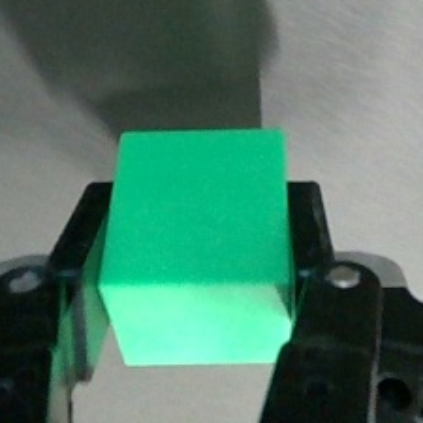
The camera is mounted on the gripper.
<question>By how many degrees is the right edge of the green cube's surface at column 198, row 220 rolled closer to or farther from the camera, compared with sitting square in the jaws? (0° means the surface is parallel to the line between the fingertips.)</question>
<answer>3° farther from the camera.</answer>
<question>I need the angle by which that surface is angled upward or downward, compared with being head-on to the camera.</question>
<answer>29° upward.</answer>
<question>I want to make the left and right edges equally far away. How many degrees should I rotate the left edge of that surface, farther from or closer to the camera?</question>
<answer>Turn it 1° closer to the camera.</answer>
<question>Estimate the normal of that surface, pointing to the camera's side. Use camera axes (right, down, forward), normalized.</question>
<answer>(-0.01, -0.49, -0.87)</answer>
